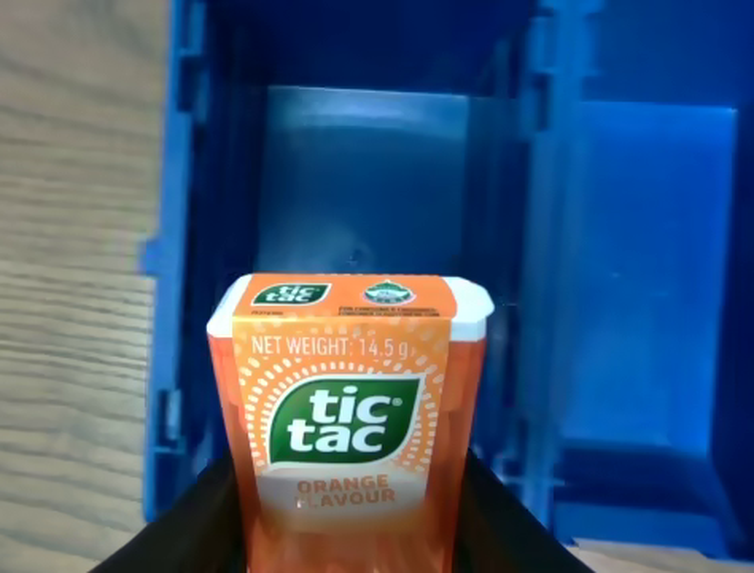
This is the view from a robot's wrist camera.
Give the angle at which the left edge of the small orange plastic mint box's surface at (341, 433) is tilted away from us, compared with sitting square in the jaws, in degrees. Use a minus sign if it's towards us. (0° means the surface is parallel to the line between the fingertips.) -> -2
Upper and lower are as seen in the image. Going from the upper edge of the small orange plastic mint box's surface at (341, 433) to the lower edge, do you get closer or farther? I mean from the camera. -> farther
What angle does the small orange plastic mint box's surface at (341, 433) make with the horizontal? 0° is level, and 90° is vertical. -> 19°
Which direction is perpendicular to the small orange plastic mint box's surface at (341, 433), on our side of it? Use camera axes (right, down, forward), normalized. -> (0.04, 0.32, -0.95)
